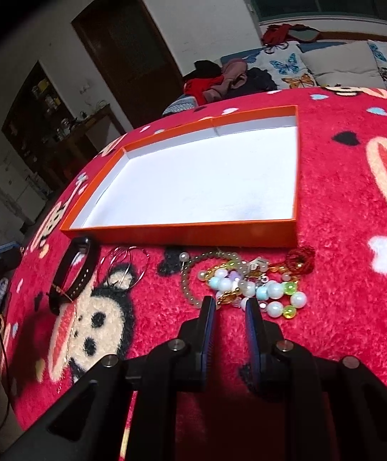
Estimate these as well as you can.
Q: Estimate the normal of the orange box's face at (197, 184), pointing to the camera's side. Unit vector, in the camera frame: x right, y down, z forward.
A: (-0.43, -0.60, -0.67)
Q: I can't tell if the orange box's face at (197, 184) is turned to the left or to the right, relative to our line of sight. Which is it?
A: Left.
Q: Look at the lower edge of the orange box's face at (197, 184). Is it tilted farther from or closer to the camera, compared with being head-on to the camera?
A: Closer.
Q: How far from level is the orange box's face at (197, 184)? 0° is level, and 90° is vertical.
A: 1 deg.
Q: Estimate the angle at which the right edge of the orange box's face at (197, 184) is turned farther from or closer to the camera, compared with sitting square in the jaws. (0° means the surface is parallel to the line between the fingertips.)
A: Closer by 18 deg.
